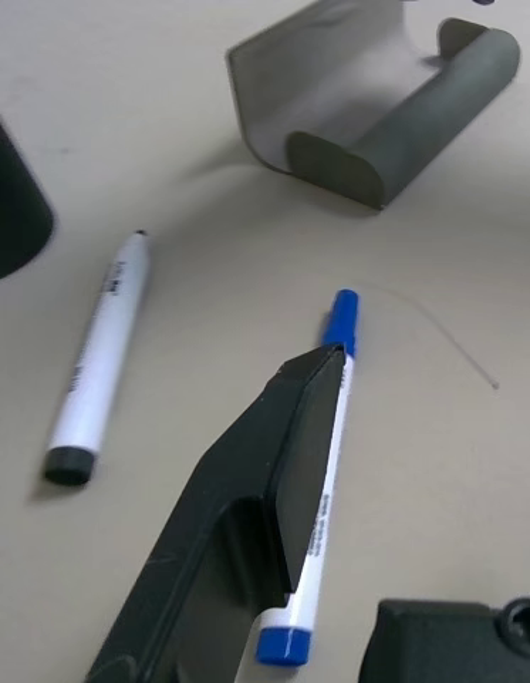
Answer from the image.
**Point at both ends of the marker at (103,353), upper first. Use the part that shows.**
(141,231) and (63,484)

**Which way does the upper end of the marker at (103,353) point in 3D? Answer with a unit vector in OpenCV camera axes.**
(0.07, -0.79, 0.61)

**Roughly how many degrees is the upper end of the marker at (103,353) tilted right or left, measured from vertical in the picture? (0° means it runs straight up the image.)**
17° right

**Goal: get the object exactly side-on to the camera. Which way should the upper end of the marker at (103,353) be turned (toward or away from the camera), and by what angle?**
turn it 35° toward the camera

